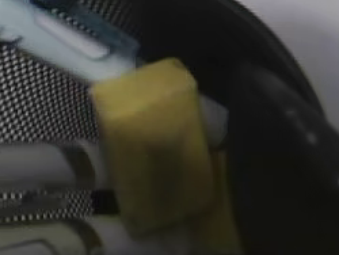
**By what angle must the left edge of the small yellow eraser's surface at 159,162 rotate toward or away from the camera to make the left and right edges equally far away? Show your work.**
Normal (right, down, forward): x=-0.13, y=-0.06, z=-0.99
Result: Turn it 8° toward the camera.

